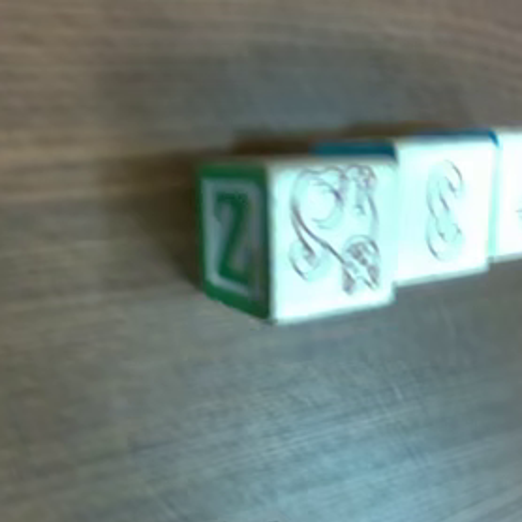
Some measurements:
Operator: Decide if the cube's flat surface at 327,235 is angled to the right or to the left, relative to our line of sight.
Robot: To the right
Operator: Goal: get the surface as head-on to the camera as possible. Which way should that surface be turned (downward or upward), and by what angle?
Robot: Turn it upward by 8 deg
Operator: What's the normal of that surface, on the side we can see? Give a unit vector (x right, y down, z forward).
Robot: [0.51, 0.14, -0.85]
